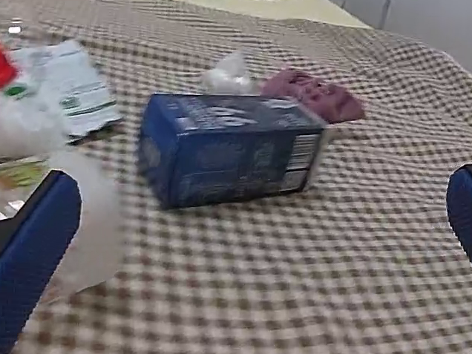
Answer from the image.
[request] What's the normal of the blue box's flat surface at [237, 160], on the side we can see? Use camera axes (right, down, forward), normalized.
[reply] [0.49, 0.50, -0.71]
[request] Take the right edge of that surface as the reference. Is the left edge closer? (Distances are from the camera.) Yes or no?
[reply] yes
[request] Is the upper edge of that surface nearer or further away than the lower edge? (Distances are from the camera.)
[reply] nearer
